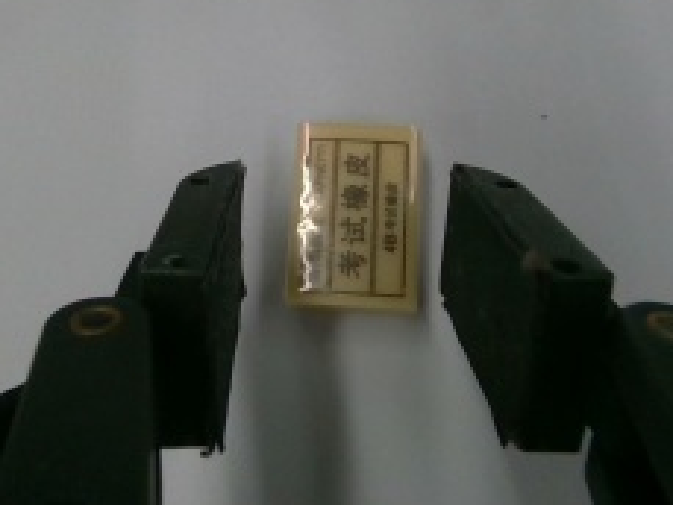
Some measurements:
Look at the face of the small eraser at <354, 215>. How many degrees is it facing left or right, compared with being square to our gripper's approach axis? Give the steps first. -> Normal (right, down, forward): x=-0.02, y=-0.13, z=-0.99
Fingers: x=-0.08, y=-0.43, z=0.90
Result: 7° left
